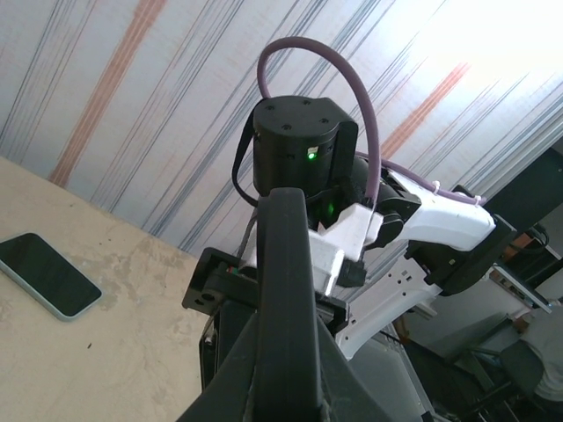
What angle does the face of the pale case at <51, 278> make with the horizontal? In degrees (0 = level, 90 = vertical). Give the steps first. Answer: Normal (right, down, forward): x=0.62, y=-0.69, z=-0.36
Up: x=0.62, y=-0.71, z=-0.34
Result: 2°
